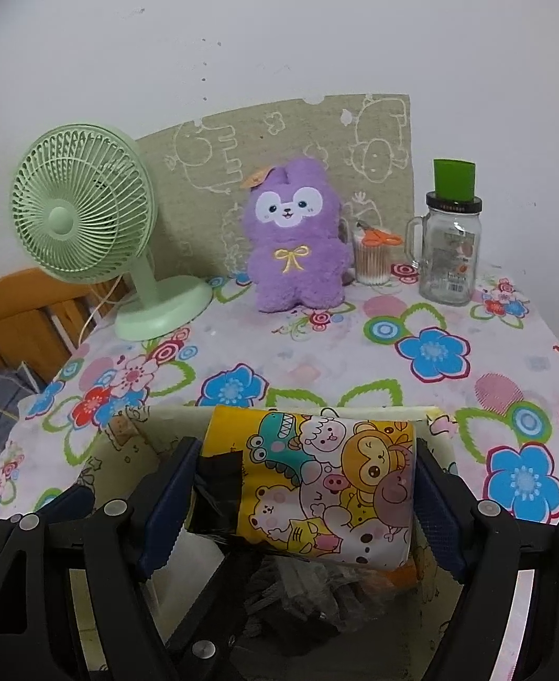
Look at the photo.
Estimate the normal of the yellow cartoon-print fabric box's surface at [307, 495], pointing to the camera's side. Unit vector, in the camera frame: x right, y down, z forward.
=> (-0.26, -0.54, -0.80)
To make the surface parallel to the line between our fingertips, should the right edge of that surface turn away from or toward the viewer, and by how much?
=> turn it away from the viewer by 12°
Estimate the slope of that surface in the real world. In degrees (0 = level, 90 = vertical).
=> 20°
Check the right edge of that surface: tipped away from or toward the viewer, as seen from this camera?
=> toward the viewer
